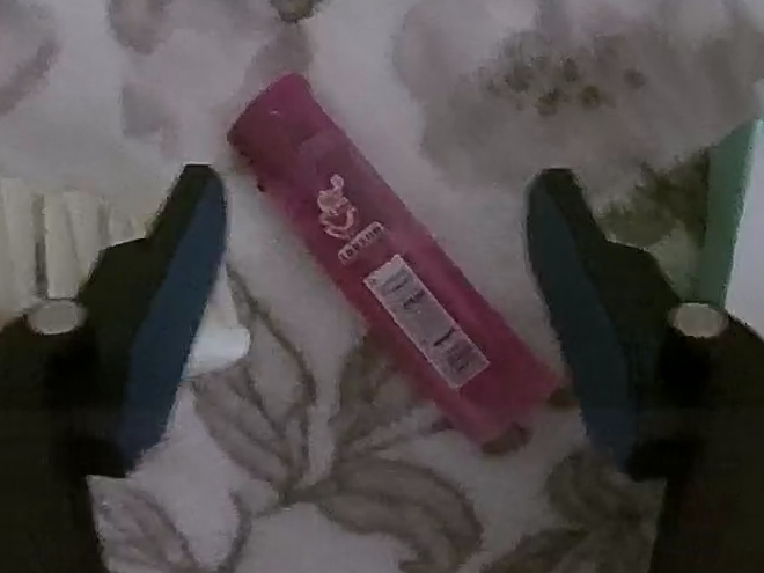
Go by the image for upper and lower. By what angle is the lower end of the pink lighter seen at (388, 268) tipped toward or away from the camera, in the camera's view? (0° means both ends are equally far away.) 7 degrees toward
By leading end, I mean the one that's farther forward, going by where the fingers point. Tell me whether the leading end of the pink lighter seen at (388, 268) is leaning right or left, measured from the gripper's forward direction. Left
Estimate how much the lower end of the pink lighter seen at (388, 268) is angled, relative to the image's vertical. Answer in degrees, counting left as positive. -39
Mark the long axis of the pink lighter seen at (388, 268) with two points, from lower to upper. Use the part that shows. (529, 432) and (253, 96)
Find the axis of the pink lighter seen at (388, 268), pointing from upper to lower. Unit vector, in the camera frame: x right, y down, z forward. [0.62, 0.78, -0.10]
